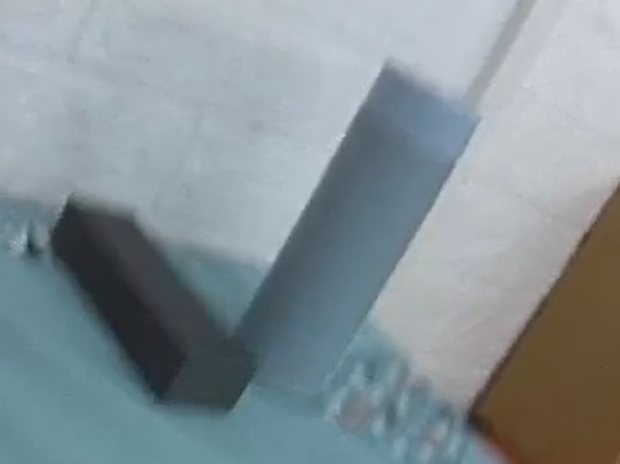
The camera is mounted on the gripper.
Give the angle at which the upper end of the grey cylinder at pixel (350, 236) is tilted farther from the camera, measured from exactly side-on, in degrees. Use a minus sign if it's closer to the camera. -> -14
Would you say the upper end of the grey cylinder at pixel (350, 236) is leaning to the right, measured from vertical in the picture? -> Yes
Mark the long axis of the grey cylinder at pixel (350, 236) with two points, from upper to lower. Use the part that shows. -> (434, 89) and (262, 382)
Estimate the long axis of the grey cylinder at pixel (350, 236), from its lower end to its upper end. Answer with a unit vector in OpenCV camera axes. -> [0.49, -0.84, -0.25]
